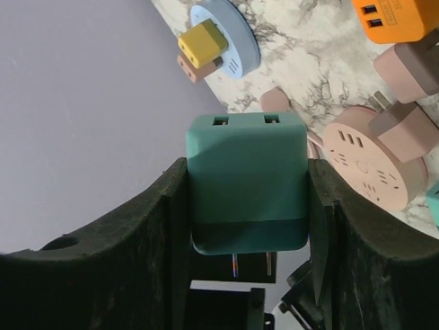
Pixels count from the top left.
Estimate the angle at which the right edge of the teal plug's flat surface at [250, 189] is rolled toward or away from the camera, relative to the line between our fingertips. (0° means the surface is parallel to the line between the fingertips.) Away by 2°.
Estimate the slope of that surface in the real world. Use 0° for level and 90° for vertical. 68°.
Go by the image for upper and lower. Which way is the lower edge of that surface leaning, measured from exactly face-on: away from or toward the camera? Away.
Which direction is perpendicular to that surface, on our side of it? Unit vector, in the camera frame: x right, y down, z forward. (-0.08, 0.25, -0.97)
